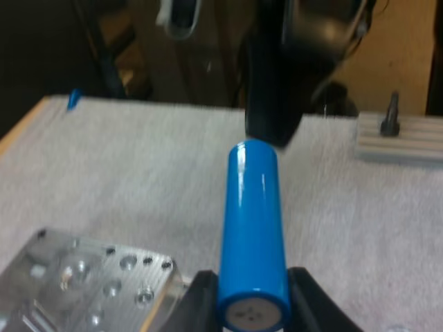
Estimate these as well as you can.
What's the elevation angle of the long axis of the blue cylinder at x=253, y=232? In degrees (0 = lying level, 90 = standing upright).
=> 4 deg.
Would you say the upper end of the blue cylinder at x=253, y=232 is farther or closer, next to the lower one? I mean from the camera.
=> Farther.
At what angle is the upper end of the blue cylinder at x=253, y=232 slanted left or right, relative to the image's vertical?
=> 0 deg.
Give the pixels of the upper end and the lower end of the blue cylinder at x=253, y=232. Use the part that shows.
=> x=252, y=140 and x=253, y=331
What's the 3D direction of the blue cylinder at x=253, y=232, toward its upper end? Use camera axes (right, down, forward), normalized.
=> (0.06, -0.63, 0.77)
